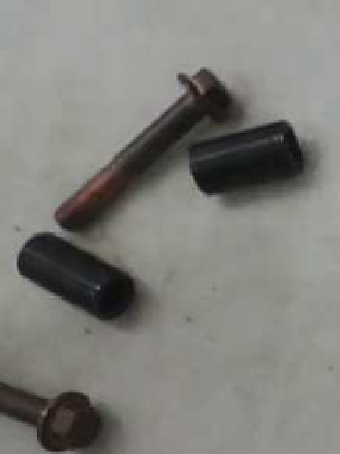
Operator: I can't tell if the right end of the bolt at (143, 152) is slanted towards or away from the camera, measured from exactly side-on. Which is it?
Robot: towards
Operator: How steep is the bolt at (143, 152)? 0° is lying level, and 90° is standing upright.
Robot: 2 degrees
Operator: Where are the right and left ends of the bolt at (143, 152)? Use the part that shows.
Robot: (220, 82) and (62, 225)
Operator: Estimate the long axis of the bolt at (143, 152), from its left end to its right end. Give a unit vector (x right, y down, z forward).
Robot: [0.70, -0.69, -0.20]
